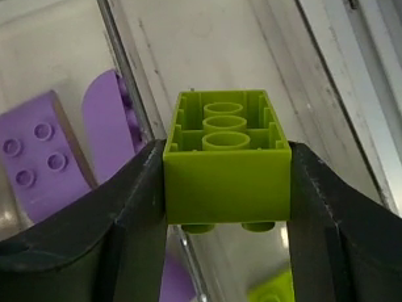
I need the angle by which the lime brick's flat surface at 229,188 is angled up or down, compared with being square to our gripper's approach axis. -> Up by 38°.
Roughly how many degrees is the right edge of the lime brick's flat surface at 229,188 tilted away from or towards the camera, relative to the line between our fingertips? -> Away from the camera by 3°.
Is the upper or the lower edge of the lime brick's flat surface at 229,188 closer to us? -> The upper edge.
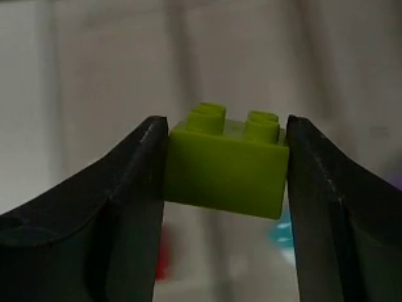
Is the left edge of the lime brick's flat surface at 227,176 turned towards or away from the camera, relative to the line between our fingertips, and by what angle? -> Away from the camera by 1°.
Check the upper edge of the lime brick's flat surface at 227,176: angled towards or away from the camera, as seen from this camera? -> Towards the camera.
